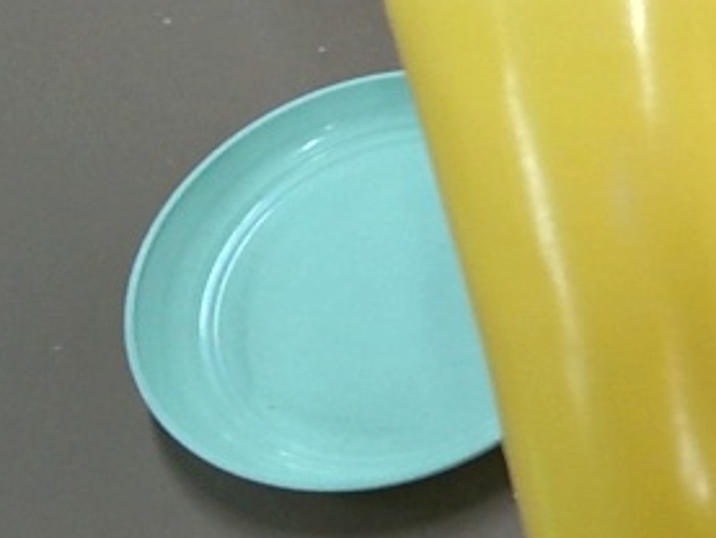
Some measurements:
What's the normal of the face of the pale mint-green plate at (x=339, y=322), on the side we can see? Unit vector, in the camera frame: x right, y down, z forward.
[-0.34, -0.54, -0.77]
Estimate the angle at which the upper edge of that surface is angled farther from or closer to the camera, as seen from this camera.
farther by 32°
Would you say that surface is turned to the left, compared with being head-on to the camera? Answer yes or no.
yes
